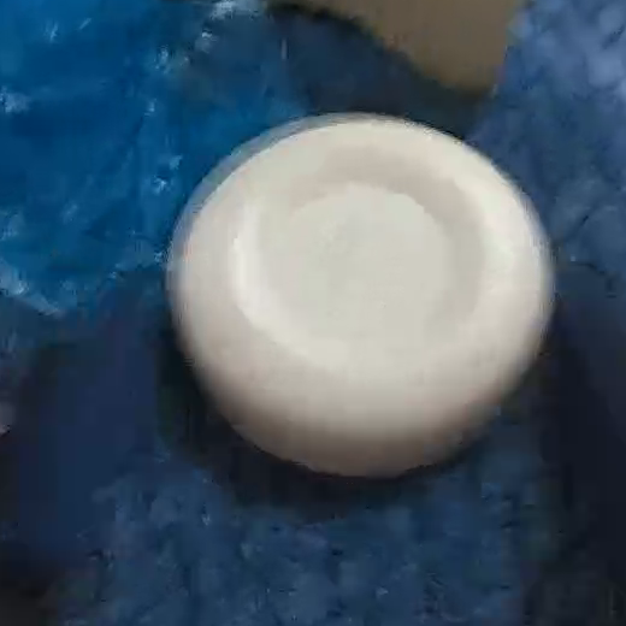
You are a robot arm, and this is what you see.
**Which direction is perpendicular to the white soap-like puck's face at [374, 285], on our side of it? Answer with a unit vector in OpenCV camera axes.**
[-0.07, -0.40, -0.91]

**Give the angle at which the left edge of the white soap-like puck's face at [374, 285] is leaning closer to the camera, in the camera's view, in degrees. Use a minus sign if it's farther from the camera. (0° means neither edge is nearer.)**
0

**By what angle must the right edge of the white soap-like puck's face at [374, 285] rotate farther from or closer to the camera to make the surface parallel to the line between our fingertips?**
Turn it 2 degrees farther from the camera

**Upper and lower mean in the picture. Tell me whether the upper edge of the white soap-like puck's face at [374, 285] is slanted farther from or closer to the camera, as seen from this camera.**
Farther

